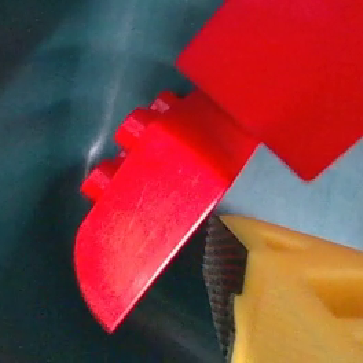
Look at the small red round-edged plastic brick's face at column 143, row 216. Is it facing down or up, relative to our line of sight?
Down

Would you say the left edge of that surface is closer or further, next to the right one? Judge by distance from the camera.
Further

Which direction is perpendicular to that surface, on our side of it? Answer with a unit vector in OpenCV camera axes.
[-0.36, 0.30, -0.88]

